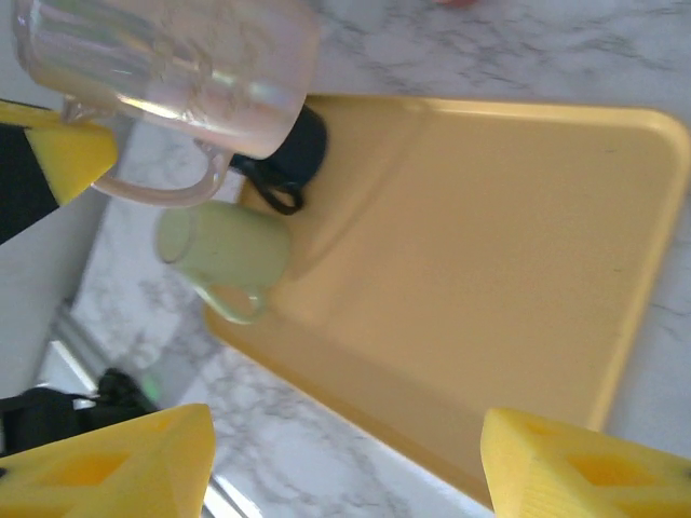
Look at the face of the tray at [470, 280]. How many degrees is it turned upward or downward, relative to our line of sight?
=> 8 degrees upward
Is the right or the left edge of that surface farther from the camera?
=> The left edge
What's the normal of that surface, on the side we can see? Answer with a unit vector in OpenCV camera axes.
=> (-0.58, -0.17, -0.80)
